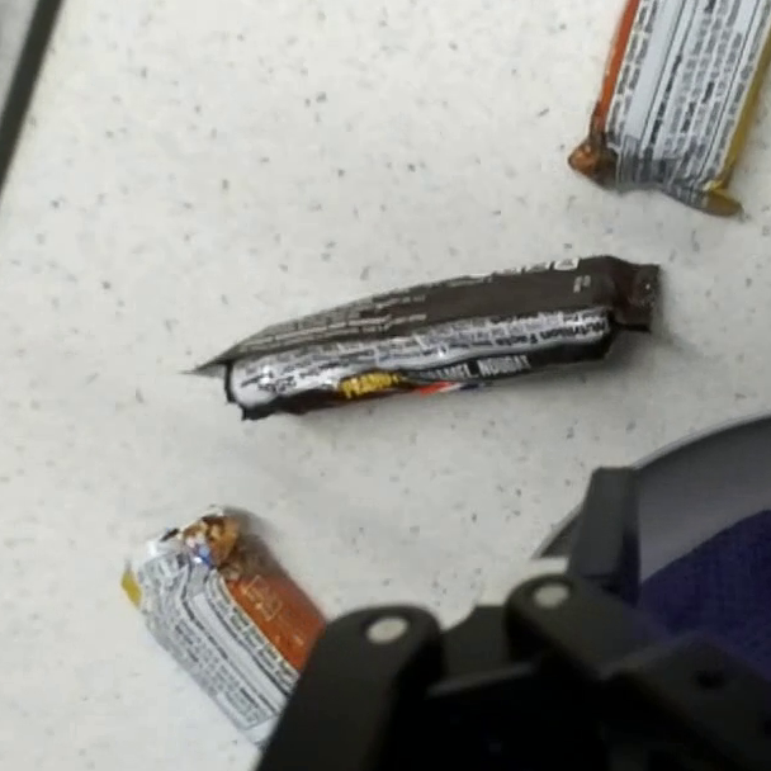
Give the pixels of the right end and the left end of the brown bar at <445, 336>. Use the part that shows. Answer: <663, 292> and <197, 386>
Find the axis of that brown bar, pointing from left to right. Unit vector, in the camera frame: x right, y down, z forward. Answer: [0.89, -0.19, -0.42]
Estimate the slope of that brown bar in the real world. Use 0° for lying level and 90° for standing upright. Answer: 1°
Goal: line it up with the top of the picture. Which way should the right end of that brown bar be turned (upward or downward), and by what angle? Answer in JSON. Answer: {"turn": "down", "degrees": 11}
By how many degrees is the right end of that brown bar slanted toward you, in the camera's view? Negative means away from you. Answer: 22
